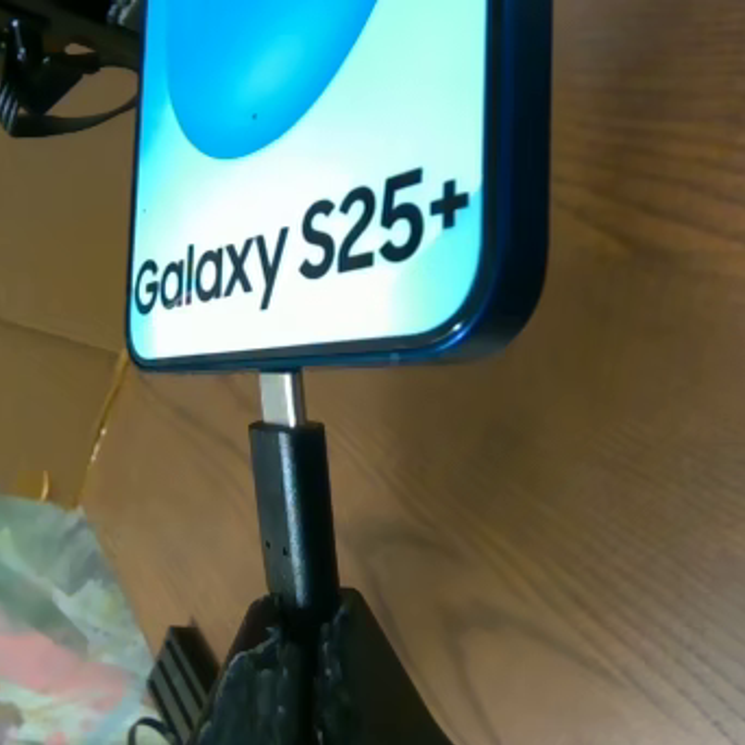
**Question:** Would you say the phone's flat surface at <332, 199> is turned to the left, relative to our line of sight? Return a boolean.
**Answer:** True

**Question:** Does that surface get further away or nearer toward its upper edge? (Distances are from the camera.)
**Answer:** Further away.

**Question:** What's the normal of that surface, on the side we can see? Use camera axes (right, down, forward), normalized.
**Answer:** [-0.66, -0.08, -0.75]

